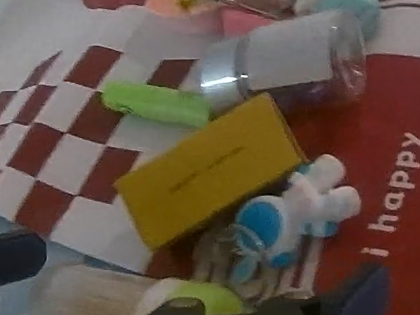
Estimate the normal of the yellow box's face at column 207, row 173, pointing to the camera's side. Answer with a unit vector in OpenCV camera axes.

[-0.21, -0.14, -0.97]

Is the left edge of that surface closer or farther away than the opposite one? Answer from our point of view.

Farther away.

